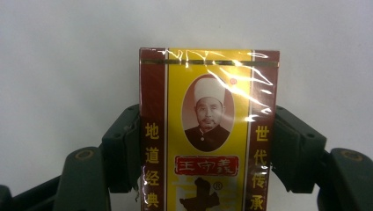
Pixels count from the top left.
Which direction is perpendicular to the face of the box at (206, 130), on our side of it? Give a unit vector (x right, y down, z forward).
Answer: (-0.02, 0.16, -0.99)
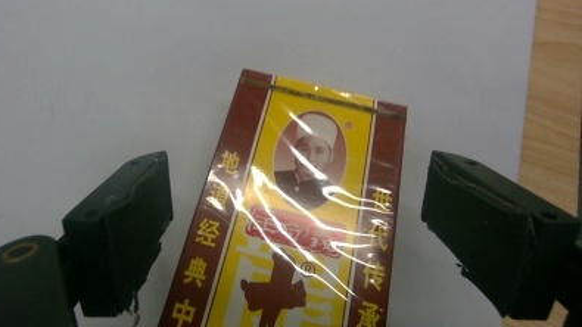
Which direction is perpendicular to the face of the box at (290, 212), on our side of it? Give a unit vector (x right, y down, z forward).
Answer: (0.12, -0.33, -0.94)
